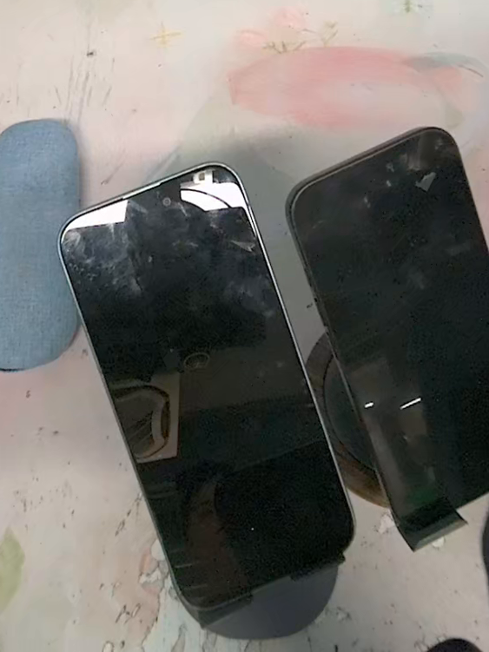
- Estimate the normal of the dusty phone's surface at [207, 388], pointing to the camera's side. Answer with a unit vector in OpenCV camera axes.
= (0.14, 0.25, -0.96)
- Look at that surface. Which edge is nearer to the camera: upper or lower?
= The upper edge.
